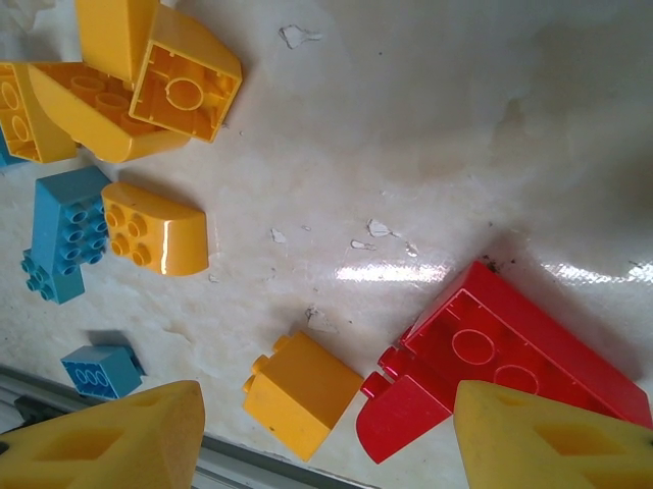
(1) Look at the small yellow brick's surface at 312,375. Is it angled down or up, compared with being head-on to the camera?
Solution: up
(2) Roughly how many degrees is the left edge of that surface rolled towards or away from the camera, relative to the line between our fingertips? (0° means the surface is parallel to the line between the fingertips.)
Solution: towards the camera by 20°
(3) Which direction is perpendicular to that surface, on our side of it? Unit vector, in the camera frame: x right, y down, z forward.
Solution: x=0.34, y=-0.72, z=-0.61
